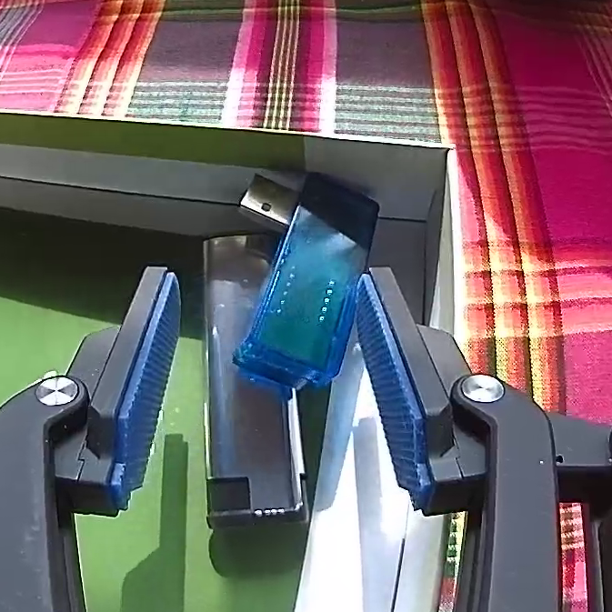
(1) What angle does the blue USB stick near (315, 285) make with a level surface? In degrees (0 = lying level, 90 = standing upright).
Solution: 5°
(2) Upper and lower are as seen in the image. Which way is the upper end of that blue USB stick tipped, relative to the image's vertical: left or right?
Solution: right
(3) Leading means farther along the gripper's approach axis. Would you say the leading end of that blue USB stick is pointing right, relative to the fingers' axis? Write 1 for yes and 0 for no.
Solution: 1
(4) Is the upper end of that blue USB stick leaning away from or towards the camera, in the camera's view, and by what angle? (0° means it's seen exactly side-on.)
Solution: 31° away
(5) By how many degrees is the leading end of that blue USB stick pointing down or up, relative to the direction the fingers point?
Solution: 31° up
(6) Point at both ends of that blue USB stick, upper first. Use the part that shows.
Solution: (343, 182) and (285, 388)
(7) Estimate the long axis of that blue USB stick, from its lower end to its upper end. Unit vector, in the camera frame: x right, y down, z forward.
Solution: (0.24, -0.85, 0.46)
